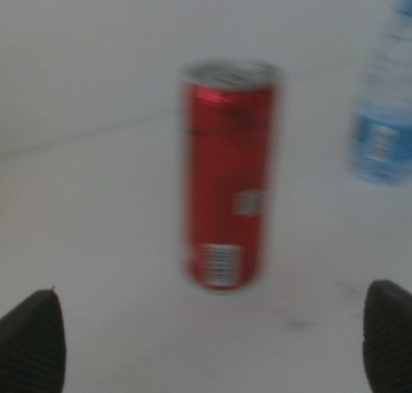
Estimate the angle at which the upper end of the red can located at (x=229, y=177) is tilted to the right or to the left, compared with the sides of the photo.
3 degrees right

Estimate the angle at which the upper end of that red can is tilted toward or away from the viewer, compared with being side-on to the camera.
33 degrees toward

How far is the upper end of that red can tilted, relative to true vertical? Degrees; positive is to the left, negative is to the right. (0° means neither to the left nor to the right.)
-4

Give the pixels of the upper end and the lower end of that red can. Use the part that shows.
(x=234, y=60) and (x=223, y=290)

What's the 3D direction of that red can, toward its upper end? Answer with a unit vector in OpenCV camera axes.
[0.01, -0.84, -0.55]

